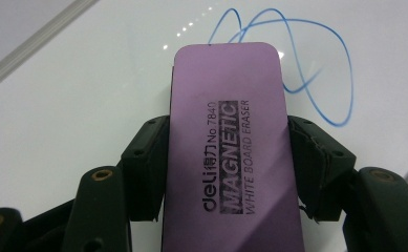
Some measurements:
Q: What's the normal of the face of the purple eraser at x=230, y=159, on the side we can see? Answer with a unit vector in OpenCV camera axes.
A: x=-0.05, y=-0.34, z=-0.94
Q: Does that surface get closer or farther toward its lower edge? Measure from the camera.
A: closer
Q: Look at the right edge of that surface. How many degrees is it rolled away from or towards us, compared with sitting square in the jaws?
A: towards by 2°
